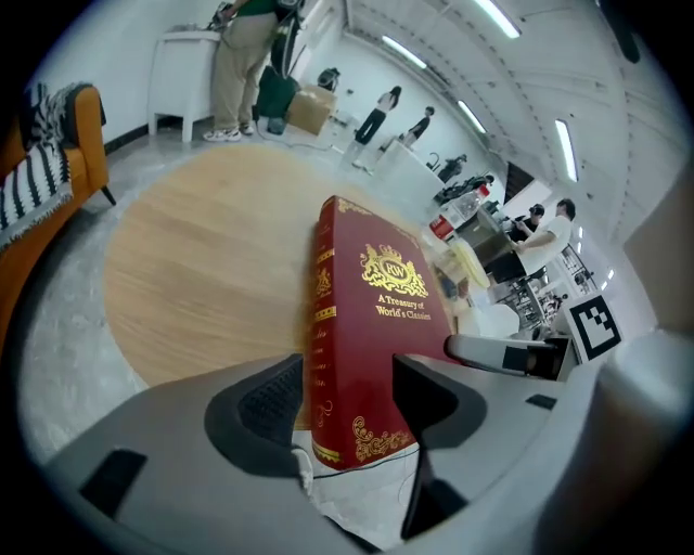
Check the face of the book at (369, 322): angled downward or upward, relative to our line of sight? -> up
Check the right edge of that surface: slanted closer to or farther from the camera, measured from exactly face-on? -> farther
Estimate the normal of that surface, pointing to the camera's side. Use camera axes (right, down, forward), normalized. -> (0.47, -0.48, -0.74)
